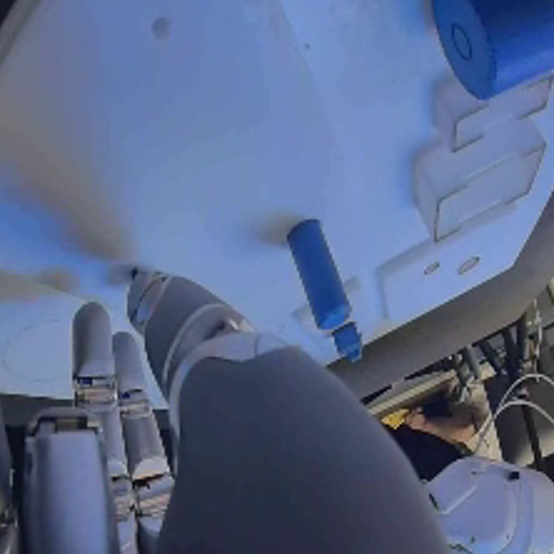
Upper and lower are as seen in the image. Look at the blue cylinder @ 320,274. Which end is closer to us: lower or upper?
the lower end

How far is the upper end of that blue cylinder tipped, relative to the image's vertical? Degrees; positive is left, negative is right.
21

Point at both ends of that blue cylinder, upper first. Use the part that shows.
300,224 and 339,326

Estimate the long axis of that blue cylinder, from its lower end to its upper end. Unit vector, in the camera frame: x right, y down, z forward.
[-0.34, -0.80, 0.49]

